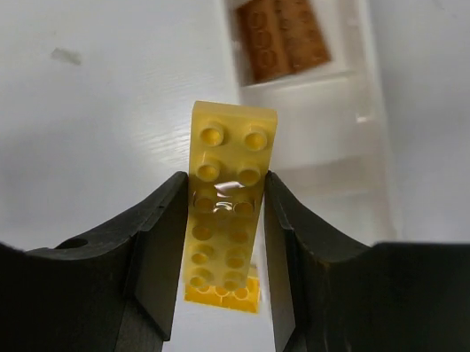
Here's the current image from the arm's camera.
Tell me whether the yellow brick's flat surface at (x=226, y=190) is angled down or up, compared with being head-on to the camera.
Down
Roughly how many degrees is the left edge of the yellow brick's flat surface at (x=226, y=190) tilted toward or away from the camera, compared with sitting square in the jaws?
0 degrees
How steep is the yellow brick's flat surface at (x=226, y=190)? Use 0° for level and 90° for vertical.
21 degrees
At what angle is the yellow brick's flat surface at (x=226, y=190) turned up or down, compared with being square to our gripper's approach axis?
29 degrees up
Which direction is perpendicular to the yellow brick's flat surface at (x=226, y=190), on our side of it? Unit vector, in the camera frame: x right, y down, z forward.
(-0.02, 0.46, -0.89)
